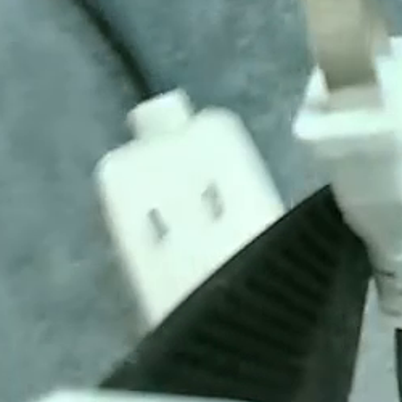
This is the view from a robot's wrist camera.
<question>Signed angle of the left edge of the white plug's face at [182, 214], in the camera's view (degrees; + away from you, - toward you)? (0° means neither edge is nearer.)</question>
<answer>15</answer>
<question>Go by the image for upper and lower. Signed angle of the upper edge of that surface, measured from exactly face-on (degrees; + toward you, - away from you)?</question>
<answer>3</answer>
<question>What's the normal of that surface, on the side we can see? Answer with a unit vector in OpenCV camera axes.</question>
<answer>x=-0.24, y=0.03, z=-0.97</answer>
